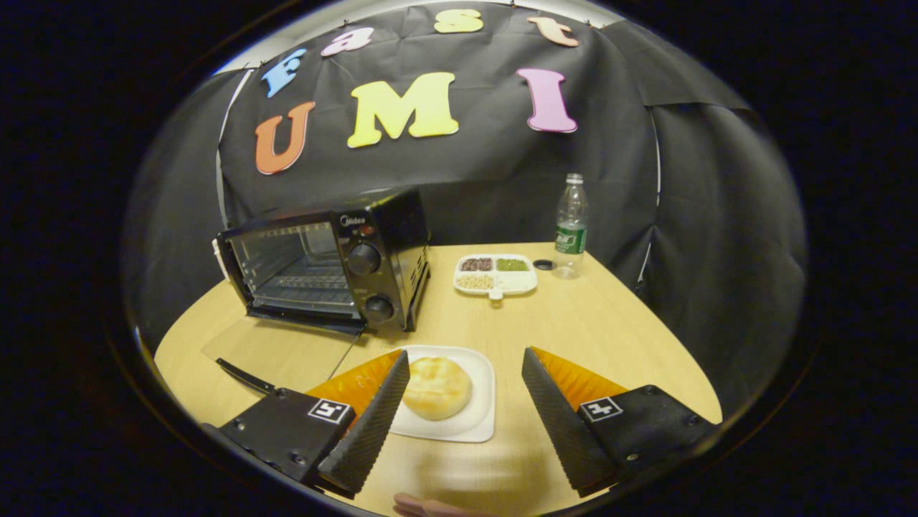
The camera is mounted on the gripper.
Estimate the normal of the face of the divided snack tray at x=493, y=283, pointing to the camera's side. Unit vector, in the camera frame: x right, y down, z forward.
(-0.08, -0.87, -0.49)
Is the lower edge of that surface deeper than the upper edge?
no
